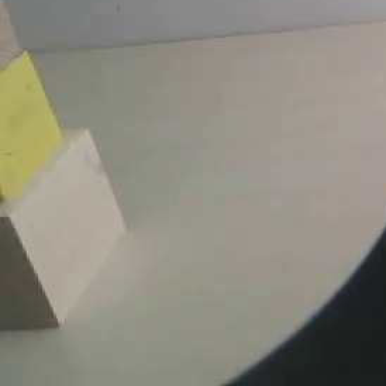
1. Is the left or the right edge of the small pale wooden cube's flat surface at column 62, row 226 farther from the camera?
right
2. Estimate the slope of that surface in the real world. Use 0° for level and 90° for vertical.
89°
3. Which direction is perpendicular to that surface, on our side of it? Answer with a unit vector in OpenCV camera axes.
x=0.90, y=-0.01, z=-0.45
